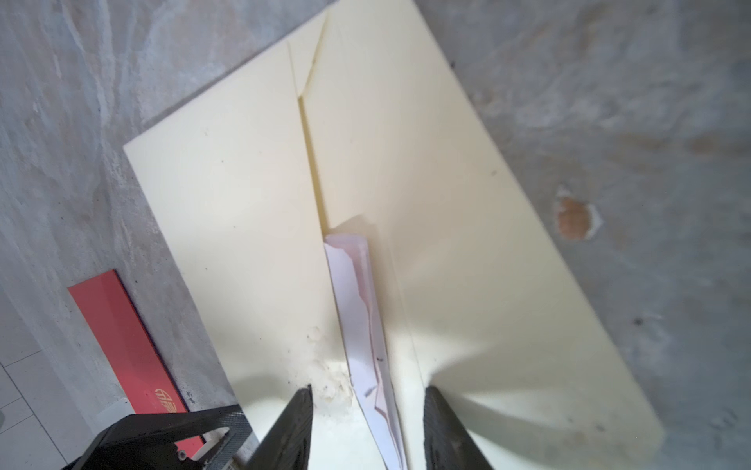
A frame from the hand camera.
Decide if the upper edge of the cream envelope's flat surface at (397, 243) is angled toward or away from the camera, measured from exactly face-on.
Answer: Toward
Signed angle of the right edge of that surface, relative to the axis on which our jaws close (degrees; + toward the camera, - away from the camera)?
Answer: 27
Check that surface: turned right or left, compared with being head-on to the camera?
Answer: Left
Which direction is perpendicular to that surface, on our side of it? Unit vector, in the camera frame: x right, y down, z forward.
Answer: (-0.40, 0.28, -0.87)
